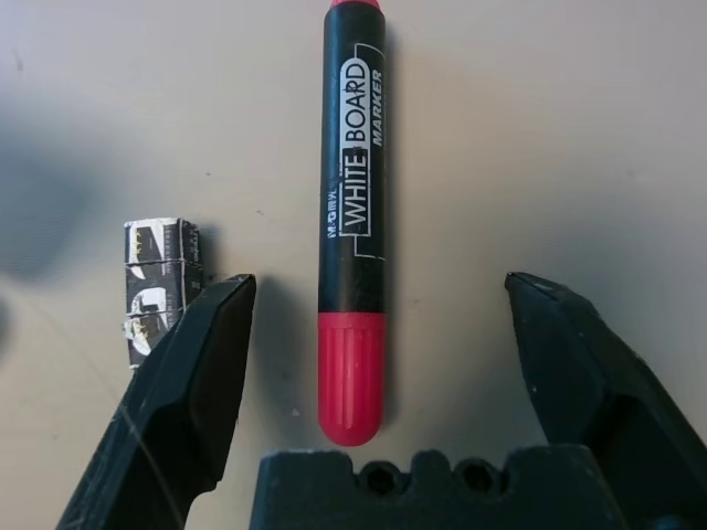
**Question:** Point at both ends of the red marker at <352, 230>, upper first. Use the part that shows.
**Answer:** <354, 0> and <349, 445>

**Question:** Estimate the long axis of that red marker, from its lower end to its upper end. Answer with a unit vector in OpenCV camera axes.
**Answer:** (0.01, -0.99, 0.16)

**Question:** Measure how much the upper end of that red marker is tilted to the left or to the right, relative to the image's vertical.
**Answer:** right by 1 deg

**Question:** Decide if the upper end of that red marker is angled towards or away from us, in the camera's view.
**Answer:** away

